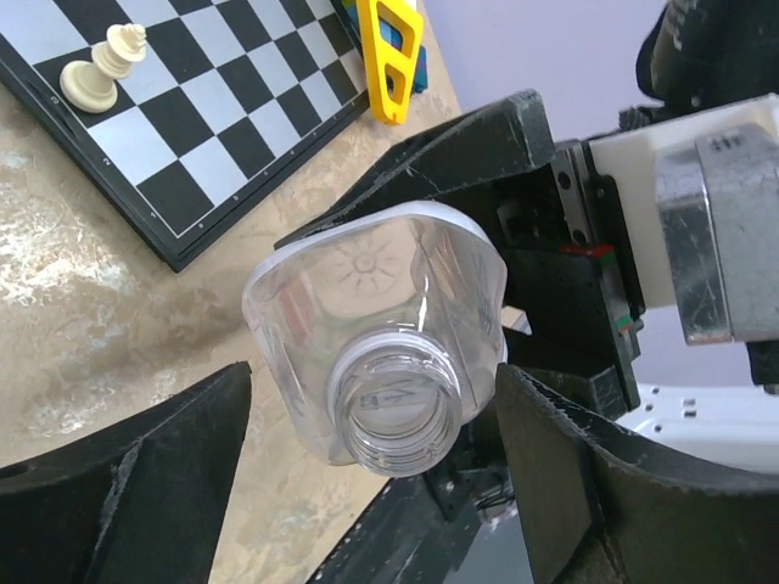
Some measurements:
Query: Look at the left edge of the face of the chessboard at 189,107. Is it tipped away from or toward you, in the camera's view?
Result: toward me
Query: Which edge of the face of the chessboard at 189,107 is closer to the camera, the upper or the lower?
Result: the lower edge
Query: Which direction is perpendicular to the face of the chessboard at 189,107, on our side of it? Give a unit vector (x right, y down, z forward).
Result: x=0.77, y=-0.18, z=-0.61
